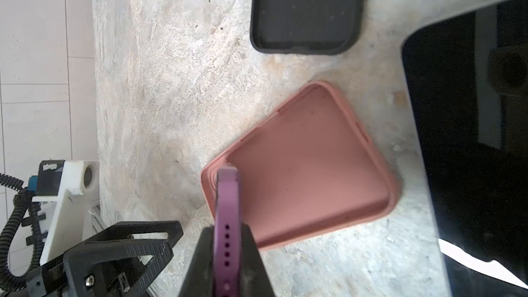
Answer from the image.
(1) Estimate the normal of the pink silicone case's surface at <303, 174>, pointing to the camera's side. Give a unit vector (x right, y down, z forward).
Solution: (-0.63, 0.15, -0.76)
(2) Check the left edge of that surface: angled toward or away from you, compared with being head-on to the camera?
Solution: away
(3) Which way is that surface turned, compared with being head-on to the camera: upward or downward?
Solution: down
